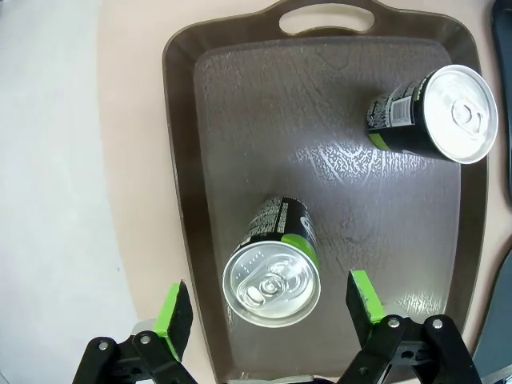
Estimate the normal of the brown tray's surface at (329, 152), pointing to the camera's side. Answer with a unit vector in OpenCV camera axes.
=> x=-0.10, y=0.19, z=-0.98
